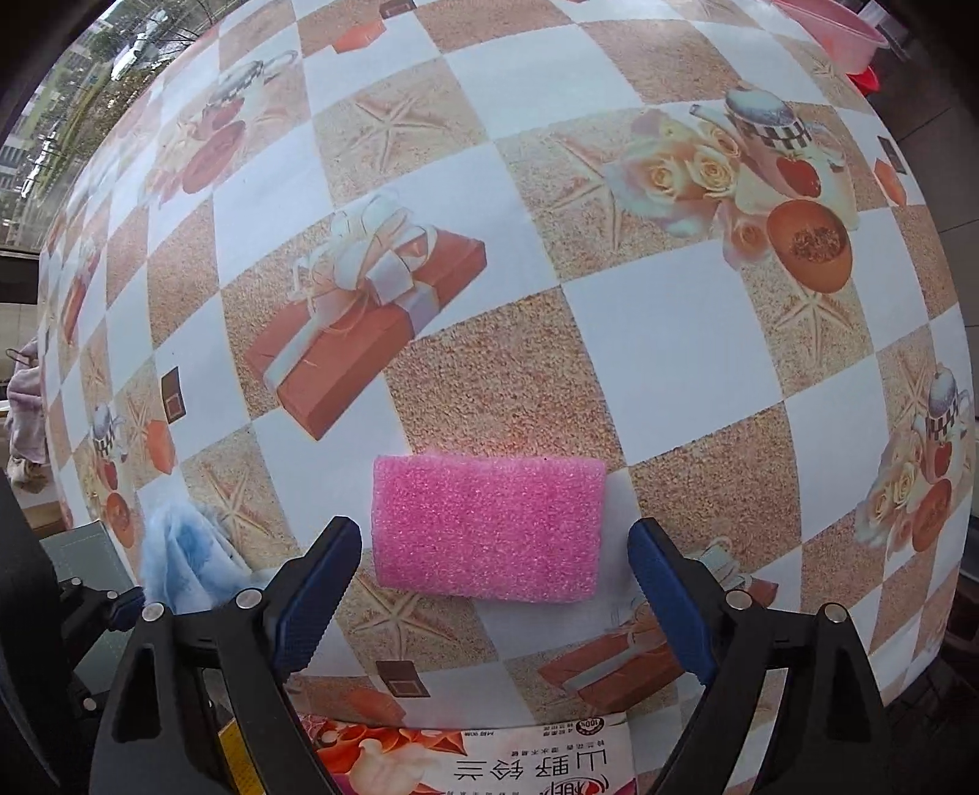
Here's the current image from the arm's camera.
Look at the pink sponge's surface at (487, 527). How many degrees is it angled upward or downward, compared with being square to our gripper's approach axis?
up by 15°

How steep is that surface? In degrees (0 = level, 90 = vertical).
6°

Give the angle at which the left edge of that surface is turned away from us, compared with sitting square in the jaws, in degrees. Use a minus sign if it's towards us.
8

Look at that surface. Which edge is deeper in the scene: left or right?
left

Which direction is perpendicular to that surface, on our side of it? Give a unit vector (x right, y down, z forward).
(-0.14, -0.06, -0.99)

